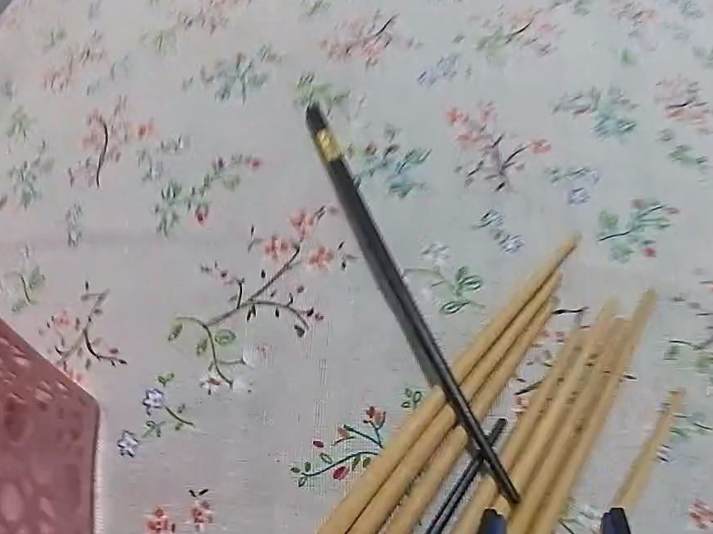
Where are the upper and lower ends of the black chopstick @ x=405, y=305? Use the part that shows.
x=307, y=105 and x=516, y=503
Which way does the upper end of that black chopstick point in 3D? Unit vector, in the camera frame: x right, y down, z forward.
(-0.39, -0.77, 0.51)
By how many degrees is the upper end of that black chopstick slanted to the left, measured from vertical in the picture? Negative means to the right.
28
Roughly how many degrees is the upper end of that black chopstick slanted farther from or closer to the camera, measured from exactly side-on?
30 degrees farther from the camera
